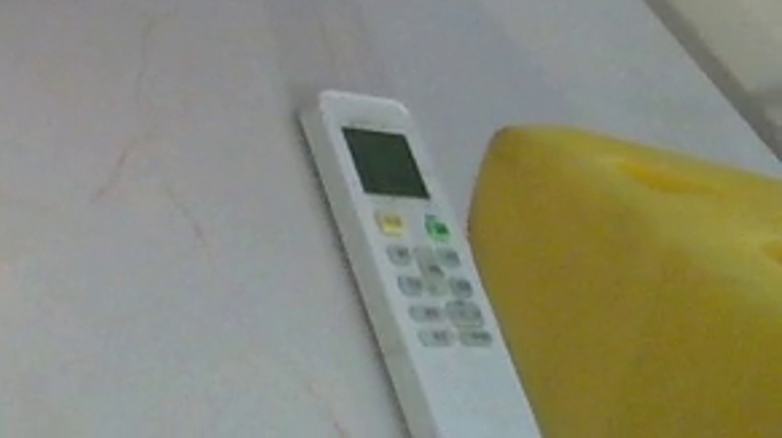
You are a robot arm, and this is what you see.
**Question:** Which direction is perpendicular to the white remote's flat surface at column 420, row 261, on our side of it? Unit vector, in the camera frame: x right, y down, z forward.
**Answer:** (0.70, -0.37, -0.61)

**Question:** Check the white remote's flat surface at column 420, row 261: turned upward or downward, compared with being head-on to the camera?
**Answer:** Up.

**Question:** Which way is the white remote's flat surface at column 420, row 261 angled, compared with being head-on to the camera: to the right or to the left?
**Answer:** Right.

